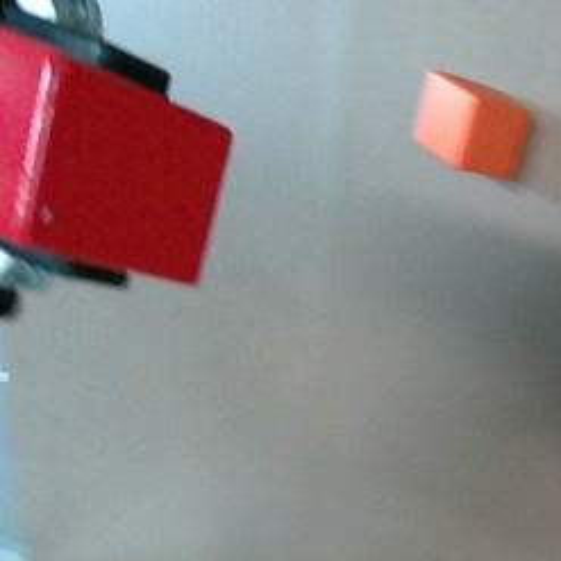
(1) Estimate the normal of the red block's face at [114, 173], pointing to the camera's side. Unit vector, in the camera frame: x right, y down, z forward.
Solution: [0.29, 0.27, -0.92]
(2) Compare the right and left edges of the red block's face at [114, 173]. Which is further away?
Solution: The right edge
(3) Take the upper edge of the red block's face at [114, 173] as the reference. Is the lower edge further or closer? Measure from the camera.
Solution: Further
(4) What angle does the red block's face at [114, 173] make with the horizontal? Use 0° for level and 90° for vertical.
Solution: 78°
